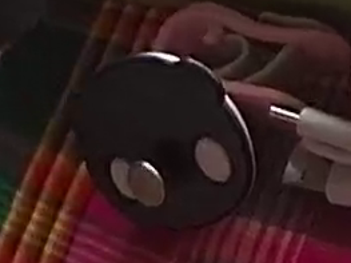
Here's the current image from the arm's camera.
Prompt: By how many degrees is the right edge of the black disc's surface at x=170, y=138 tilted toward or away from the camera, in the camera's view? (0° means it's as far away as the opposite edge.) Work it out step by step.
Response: Normal (right, down, forward): (-0.47, 0.35, -0.81)
Result: Toward the camera by 31 degrees.

